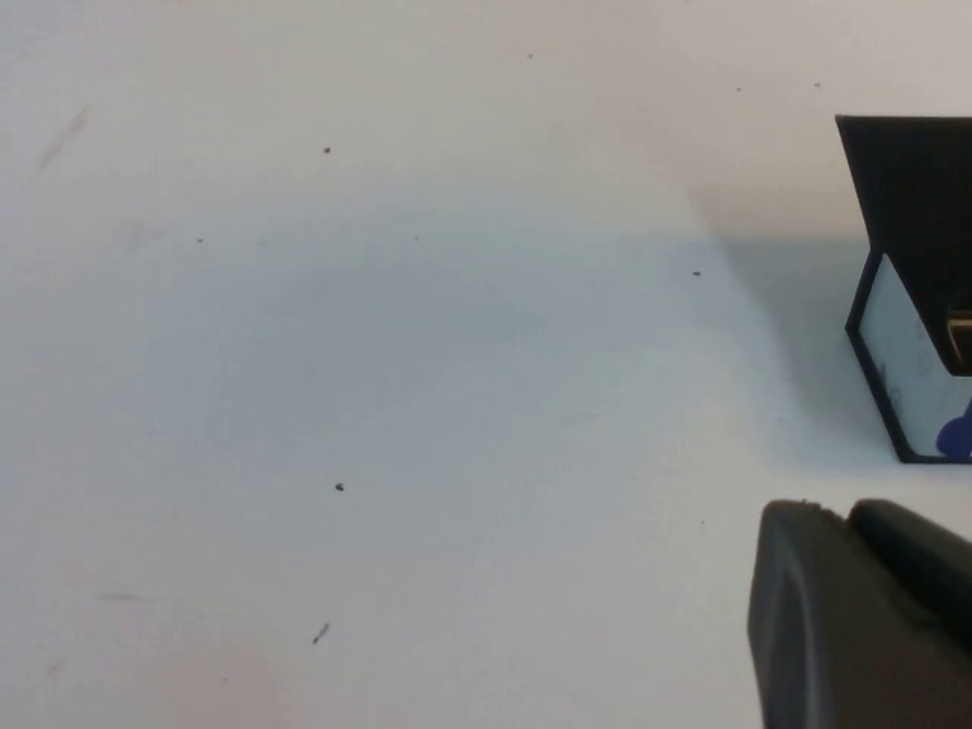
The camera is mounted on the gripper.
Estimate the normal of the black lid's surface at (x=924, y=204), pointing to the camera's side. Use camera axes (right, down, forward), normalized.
x=-0.01, y=-0.57, z=-0.82
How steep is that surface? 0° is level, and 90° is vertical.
13°.
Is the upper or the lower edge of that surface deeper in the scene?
Upper.
